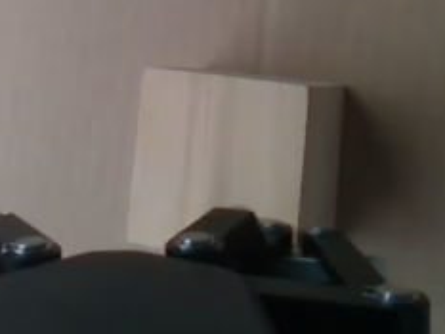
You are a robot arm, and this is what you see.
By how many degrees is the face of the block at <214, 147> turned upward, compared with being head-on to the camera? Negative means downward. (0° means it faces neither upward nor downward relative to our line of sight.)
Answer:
-4
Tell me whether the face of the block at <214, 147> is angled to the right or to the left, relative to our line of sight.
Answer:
Left
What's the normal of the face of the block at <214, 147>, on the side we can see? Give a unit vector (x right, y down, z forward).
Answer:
x=-0.33, y=0.08, z=-0.94
